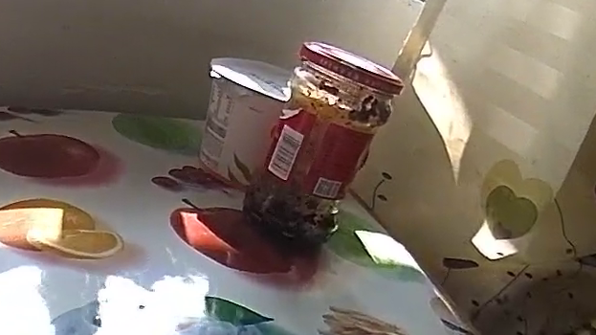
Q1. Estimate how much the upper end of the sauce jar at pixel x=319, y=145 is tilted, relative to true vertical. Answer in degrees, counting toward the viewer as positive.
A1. -1

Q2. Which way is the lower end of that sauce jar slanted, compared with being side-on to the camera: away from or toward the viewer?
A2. away

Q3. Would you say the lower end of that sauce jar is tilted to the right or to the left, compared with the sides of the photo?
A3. left

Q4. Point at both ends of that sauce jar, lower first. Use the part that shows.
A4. x=279, y=236 and x=359, y=55

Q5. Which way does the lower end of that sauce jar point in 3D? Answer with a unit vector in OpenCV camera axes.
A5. x=-0.37, y=0.88, z=0.32

